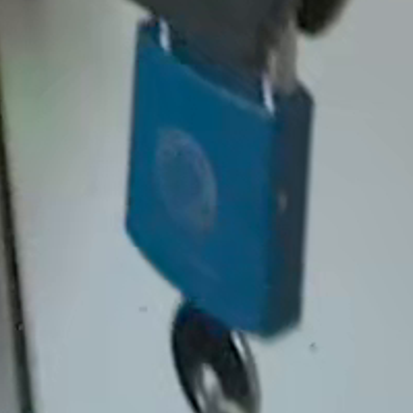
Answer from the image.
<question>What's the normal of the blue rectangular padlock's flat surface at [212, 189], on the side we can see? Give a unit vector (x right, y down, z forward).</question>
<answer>(-0.68, 0.29, -0.67)</answer>
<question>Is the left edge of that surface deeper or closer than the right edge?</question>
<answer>deeper</answer>
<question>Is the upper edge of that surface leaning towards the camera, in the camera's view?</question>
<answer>yes</answer>
